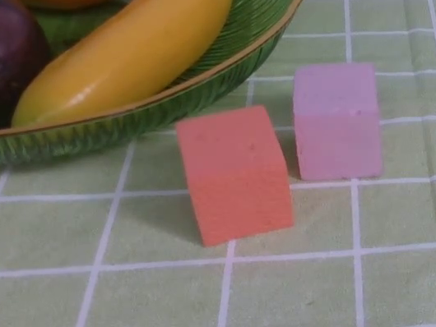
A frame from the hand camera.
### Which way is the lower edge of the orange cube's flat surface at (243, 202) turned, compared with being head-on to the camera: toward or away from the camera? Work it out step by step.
Normal (right, down, forward): [0.12, 0.62, -0.78]
Result: away from the camera

